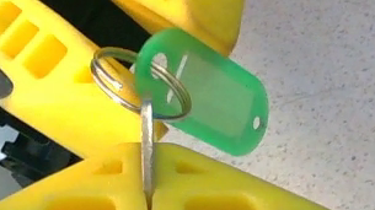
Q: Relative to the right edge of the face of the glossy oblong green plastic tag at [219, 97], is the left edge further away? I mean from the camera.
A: nope
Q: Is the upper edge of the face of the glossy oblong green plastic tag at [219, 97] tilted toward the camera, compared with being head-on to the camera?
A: yep
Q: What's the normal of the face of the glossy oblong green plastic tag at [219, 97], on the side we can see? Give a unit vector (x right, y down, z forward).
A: [0.63, 0.25, -0.73]
